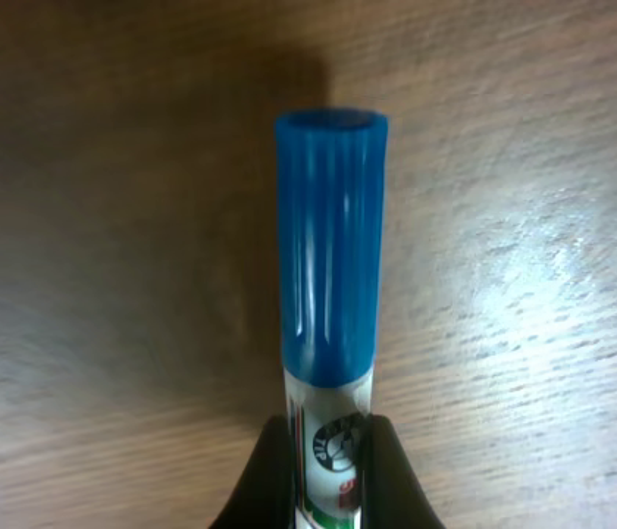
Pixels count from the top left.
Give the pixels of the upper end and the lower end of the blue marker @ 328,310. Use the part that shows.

333,108 and 323,528

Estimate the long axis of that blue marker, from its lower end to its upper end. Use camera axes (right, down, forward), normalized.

[0.01, -0.93, -0.36]

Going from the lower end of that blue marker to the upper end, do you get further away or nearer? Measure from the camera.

Nearer

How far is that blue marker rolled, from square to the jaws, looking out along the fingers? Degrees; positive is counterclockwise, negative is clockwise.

-1

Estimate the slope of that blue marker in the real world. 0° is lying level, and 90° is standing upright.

6°

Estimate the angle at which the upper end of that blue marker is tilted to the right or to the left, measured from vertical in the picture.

To the right by 1°

